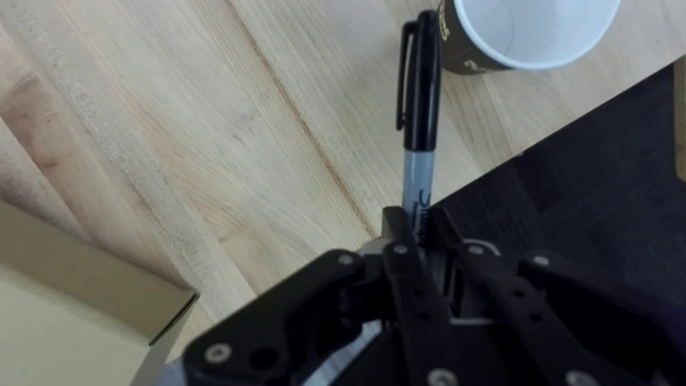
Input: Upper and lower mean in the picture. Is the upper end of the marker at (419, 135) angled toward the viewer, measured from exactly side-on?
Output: Yes.
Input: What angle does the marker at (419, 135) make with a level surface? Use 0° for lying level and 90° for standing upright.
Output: 11 deg.
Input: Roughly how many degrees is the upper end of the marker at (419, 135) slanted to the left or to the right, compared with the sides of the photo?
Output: Right by 1 deg.
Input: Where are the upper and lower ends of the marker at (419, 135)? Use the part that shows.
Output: (421, 10) and (417, 249)
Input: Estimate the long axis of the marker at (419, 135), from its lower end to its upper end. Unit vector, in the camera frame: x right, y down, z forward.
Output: x=-0.05, y=-0.94, z=-0.33
